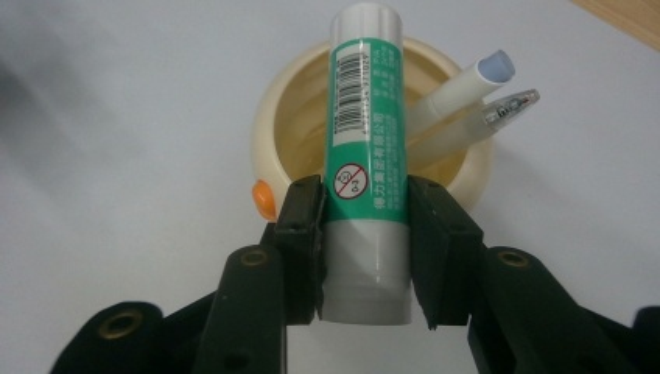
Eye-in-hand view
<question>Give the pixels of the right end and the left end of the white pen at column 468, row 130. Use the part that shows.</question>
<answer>column 538, row 93 and column 408, row 163</answer>
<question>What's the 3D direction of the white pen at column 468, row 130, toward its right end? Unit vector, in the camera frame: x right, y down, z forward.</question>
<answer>(0.54, -0.33, -0.77)</answer>
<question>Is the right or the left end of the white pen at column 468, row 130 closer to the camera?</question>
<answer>the right end</answer>
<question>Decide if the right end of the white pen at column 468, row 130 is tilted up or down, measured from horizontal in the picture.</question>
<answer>up</answer>
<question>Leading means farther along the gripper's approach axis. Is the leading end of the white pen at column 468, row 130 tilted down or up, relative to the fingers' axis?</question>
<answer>down</answer>
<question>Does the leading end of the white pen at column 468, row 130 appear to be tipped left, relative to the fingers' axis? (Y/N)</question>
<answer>Y</answer>
